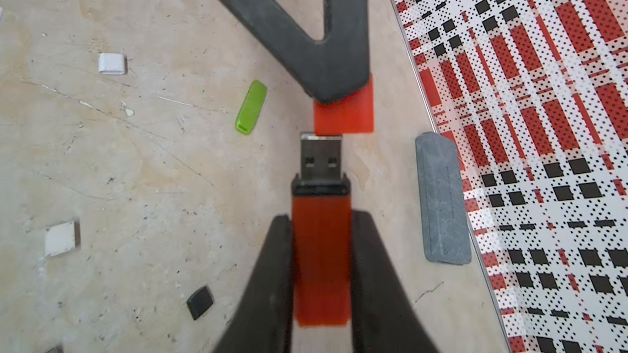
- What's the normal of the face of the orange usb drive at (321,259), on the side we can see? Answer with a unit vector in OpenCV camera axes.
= (-0.03, 0.32, -0.95)
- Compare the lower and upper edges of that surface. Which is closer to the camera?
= The upper edge.
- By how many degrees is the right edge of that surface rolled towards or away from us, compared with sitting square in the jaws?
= 0 deg.
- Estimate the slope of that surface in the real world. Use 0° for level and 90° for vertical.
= 47 deg.
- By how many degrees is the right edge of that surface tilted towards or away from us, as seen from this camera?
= 0 deg.
